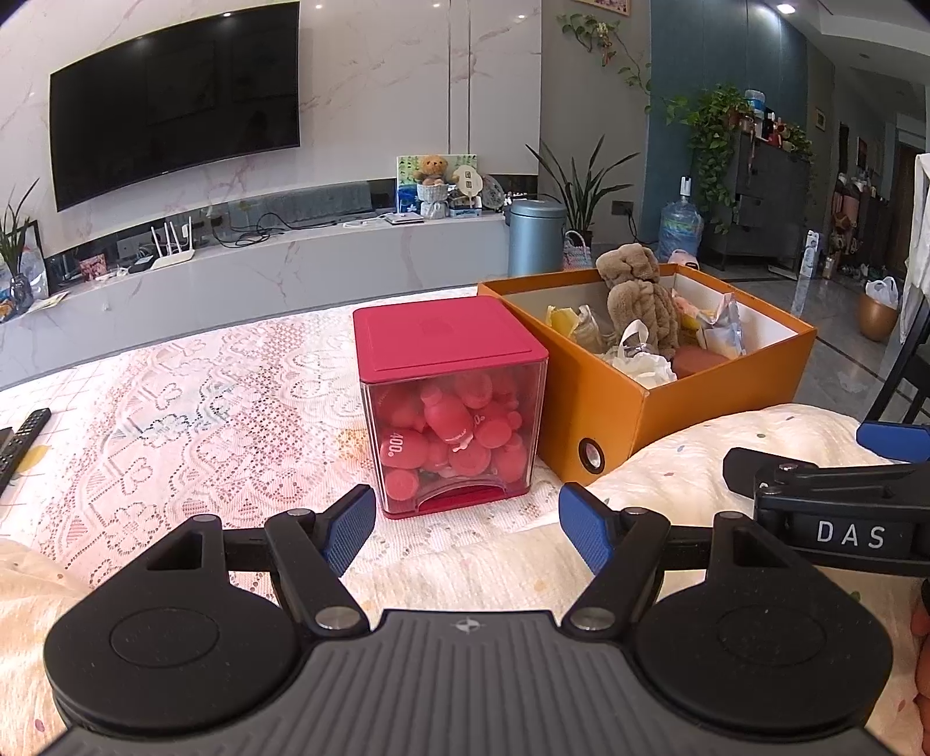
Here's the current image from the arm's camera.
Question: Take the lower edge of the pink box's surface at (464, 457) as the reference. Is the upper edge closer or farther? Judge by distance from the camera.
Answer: closer

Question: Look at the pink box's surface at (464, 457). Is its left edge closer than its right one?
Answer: yes

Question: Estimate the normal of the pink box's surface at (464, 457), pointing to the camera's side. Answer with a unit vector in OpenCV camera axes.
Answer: [0.24, 0.40, -0.88]

